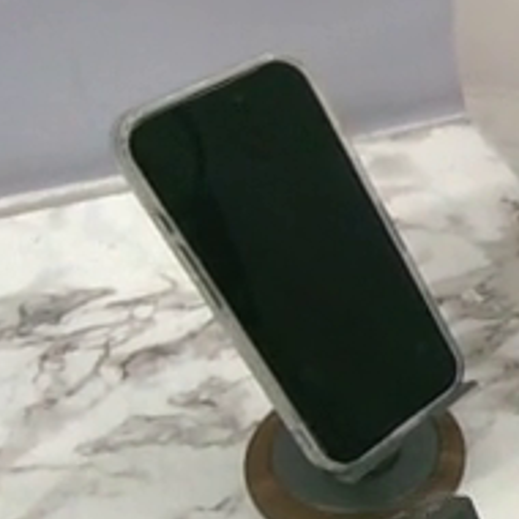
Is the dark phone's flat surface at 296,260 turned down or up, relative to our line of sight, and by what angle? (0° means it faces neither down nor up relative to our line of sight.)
0°.
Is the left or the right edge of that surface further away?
The right edge.
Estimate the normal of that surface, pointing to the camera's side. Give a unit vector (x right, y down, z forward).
(0.44, -0.01, -0.90)
